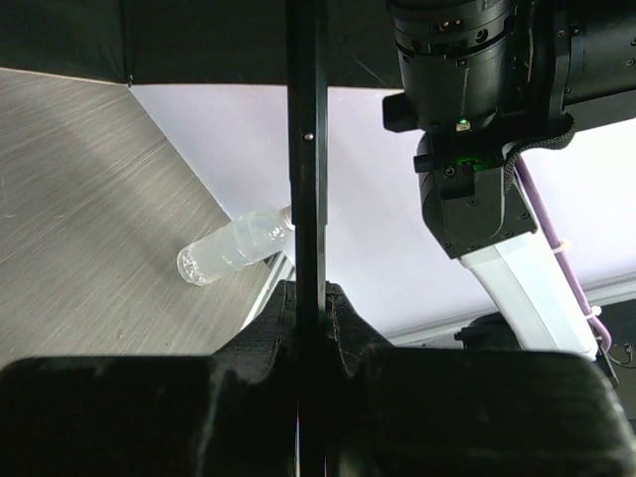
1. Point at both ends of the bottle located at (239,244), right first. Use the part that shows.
(295,216) and (180,274)
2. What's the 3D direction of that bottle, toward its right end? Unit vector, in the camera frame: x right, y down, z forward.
x=0.83, y=-0.38, z=-0.41
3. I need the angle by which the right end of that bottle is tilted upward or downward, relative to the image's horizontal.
Upward by 27 degrees.
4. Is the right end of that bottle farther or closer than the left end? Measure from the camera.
Closer.
